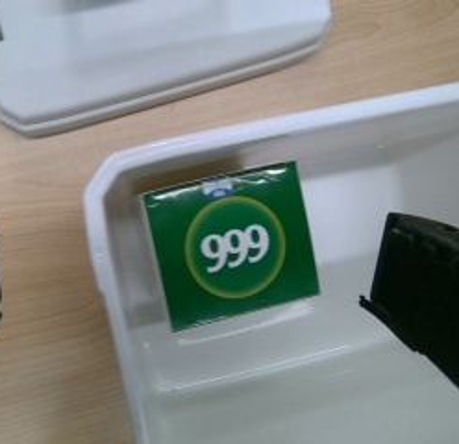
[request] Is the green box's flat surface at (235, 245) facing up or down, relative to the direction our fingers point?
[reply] Up.
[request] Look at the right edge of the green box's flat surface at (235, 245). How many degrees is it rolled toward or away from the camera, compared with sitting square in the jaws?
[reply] Away from the camera by 5 degrees.
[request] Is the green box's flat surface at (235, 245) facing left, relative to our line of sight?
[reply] No.
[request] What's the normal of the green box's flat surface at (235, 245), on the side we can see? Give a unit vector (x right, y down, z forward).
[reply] (0.29, 0.06, -0.96)
